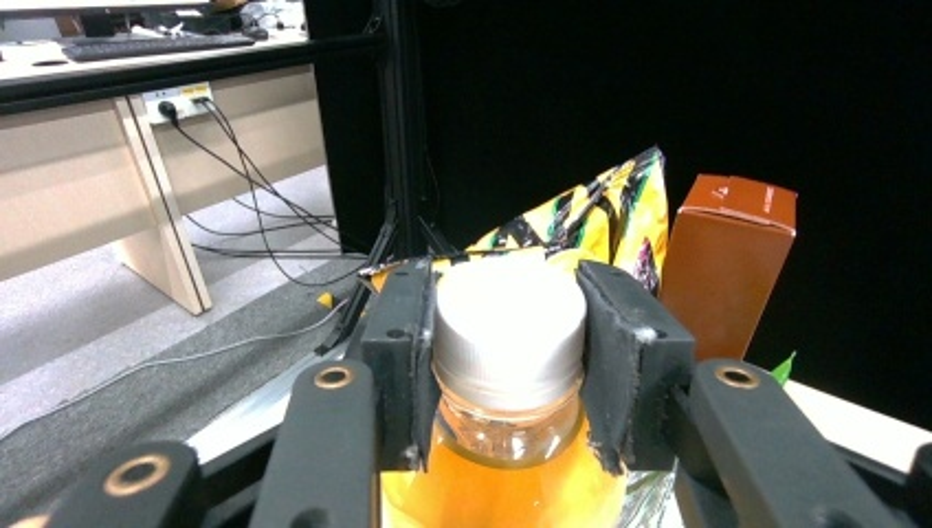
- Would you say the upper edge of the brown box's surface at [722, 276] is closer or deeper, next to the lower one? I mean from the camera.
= Closer.
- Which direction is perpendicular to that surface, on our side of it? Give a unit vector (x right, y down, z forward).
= x=-0.52, y=0.46, z=-0.72
